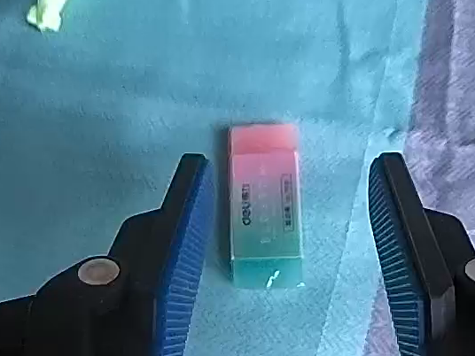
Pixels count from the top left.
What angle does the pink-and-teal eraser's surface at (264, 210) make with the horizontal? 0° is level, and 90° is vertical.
2 degrees
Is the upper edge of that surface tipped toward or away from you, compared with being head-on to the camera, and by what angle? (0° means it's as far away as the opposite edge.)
Away by 13 degrees
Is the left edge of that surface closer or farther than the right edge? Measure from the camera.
Farther
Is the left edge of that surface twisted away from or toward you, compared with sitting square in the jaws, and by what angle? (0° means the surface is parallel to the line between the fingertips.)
Away by 6 degrees
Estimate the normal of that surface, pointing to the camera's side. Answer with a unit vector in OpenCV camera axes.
x=-0.20, y=-0.29, z=-0.94
